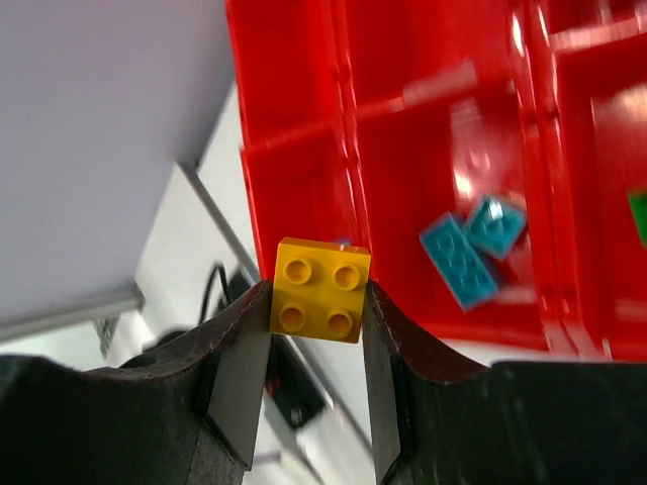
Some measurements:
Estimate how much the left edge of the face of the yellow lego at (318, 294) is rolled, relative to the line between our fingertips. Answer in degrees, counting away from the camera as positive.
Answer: 4
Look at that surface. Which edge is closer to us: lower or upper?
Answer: Upper
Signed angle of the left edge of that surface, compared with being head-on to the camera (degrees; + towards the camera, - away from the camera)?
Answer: -6
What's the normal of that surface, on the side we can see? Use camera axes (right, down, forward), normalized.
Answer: (-0.10, 0.11, -0.99)
